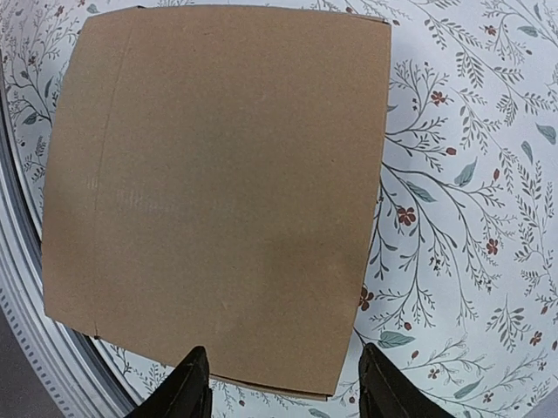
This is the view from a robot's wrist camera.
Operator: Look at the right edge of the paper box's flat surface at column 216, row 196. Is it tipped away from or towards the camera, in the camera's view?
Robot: Towards
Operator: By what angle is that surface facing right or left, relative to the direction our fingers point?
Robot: Left by 4°
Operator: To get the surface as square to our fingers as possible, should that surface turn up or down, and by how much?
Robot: Turn it down by 23°
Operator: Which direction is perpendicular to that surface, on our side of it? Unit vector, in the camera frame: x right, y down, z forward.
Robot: (-0.07, 0.03, -1.00)
